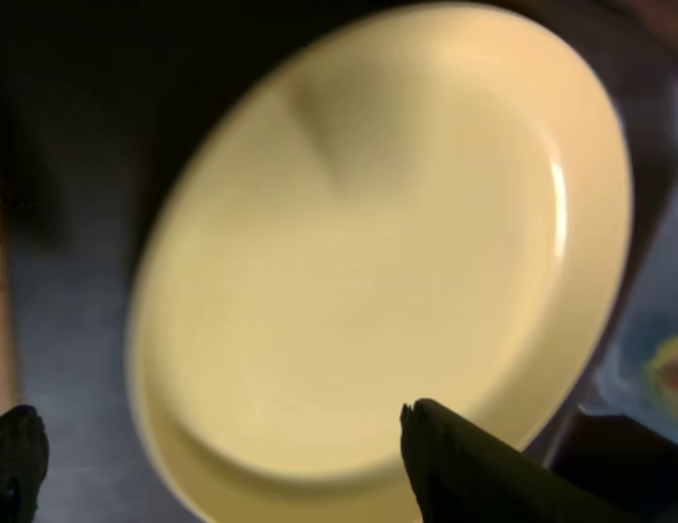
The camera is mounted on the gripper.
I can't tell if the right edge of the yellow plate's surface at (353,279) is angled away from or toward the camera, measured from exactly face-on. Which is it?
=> Away from the camera
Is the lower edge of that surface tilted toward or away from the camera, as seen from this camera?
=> Away from the camera
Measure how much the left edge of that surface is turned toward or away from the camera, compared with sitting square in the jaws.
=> 17° toward the camera
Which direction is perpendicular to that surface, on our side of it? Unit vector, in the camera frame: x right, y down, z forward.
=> x=0.51, y=0.33, z=-0.80
